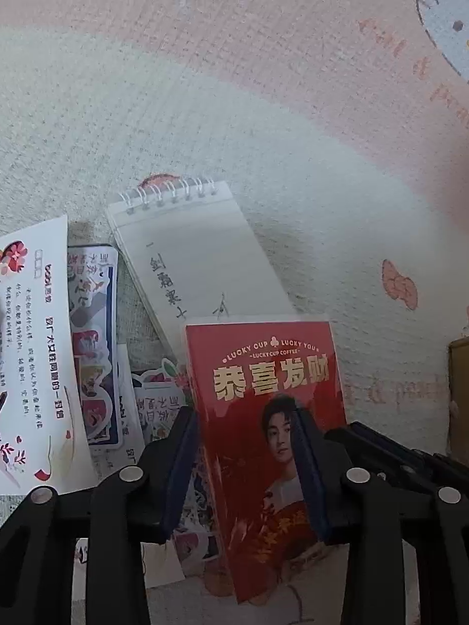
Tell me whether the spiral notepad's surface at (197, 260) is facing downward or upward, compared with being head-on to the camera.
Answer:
up
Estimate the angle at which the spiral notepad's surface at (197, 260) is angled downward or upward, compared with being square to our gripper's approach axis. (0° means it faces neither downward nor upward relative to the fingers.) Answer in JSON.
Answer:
{"direction": "up", "degrees": 28}
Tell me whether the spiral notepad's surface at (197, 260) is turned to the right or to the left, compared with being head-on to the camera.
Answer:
right
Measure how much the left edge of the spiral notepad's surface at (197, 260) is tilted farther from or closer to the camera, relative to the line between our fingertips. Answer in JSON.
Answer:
{"direction": "closer", "degrees": 28}
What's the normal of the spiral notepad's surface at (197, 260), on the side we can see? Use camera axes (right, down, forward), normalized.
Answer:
x=0.44, y=-0.26, z=-0.86
